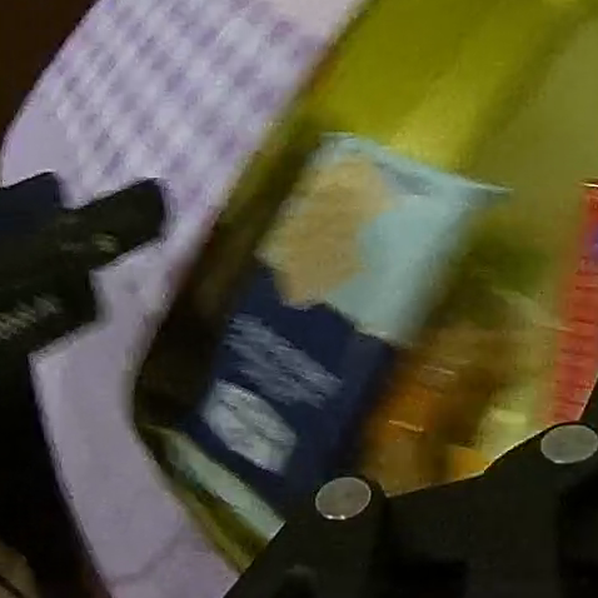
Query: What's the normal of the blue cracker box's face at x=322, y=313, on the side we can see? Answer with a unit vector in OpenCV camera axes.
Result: [-0.50, -0.30, -0.81]
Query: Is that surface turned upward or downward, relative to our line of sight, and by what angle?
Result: 19° up
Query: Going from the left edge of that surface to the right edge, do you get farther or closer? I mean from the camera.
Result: closer
